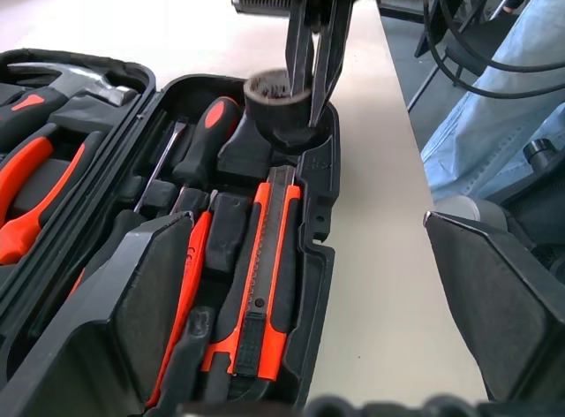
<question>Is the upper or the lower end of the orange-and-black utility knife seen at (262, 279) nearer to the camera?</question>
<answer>lower</answer>
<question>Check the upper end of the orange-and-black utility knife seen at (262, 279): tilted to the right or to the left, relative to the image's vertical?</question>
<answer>right</answer>
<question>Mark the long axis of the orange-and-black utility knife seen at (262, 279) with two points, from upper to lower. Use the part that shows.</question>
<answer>(287, 166) and (234, 408)</answer>
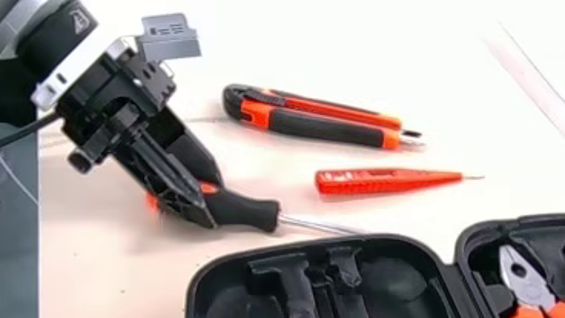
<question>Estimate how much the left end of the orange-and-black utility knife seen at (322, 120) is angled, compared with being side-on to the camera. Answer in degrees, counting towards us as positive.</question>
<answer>-4</answer>
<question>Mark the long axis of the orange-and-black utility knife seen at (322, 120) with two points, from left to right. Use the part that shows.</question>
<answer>(222, 100) and (421, 140)</answer>
